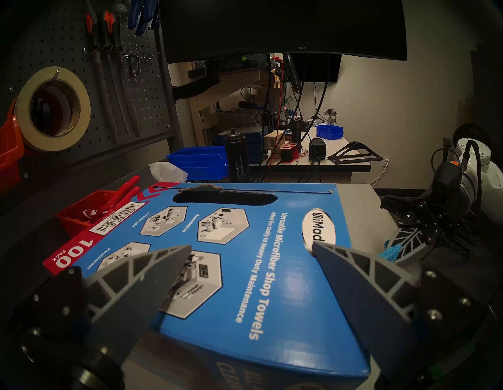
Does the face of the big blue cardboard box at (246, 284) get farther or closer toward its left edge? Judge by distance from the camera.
farther
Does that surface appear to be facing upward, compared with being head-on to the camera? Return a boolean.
true
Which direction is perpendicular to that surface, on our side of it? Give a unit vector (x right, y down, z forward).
(-0.10, -0.90, -0.43)
